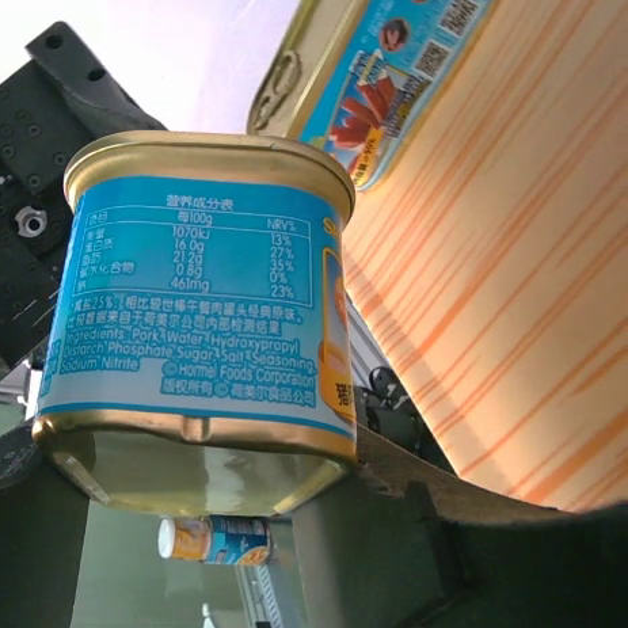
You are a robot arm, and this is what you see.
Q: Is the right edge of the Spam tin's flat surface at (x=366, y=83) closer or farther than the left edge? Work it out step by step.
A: Normal (right, down, forward): x=0.28, y=0.58, z=-0.77
Result: Farther.
